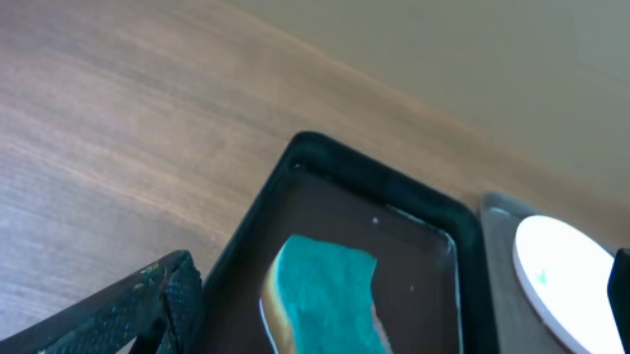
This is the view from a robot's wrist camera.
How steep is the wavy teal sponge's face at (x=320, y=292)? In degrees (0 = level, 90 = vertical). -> 5 degrees
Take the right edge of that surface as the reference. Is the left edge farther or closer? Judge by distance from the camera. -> Closer
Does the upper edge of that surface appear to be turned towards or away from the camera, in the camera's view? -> Away from the camera
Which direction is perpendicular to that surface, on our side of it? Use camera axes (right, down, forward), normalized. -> (0.35, -0.64, -0.68)
